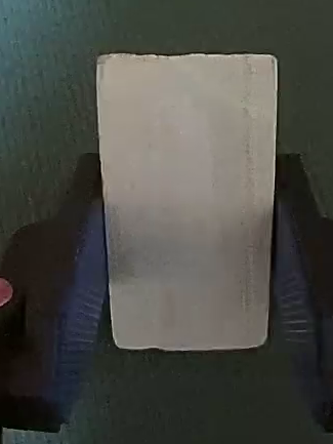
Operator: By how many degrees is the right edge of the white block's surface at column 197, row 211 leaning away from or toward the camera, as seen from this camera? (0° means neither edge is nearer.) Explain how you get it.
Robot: Normal (right, down, forward): [-0.05, 0.37, -0.93]
Result: 0°.
